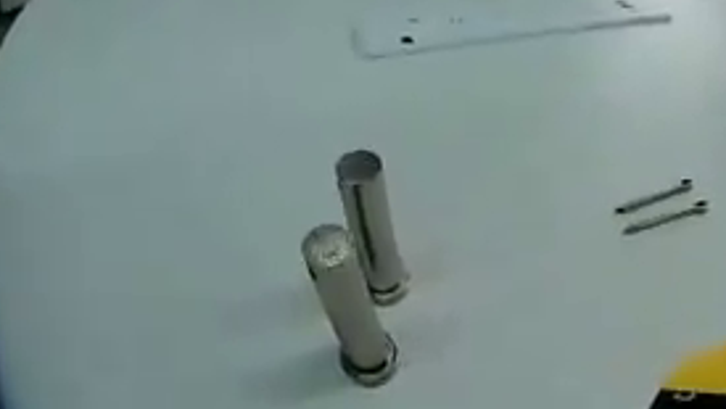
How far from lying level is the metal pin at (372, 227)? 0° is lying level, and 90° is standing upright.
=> 87°.
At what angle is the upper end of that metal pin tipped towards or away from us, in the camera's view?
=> Towards us by 42°.
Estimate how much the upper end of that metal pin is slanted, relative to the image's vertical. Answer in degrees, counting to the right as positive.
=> -15
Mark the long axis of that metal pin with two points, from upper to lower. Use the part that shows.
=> (354, 151) and (395, 303)
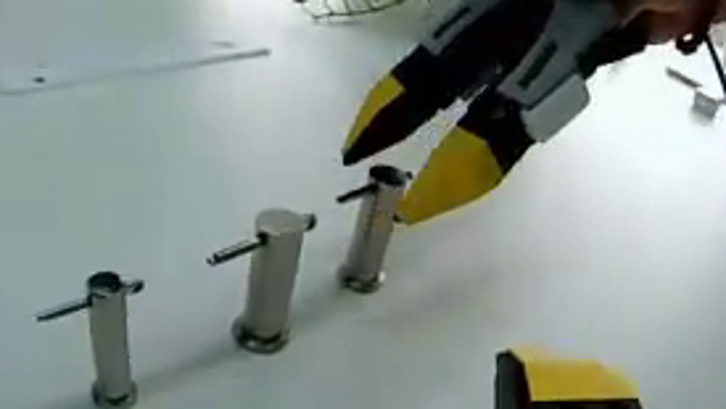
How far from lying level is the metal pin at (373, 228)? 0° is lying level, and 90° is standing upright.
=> 88°.
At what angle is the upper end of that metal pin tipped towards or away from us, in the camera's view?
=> Towards us by 35°.
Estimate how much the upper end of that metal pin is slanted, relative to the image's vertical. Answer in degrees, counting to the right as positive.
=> 15
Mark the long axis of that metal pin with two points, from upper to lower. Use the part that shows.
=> (389, 165) and (355, 291)
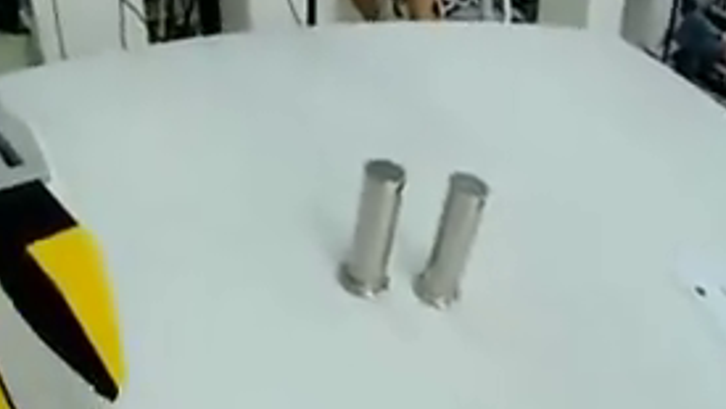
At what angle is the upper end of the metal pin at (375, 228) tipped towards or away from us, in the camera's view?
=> Towards us by 34°.
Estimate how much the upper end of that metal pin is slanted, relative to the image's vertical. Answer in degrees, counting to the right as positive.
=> 11
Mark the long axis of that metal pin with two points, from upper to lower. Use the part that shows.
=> (387, 160) and (360, 296)
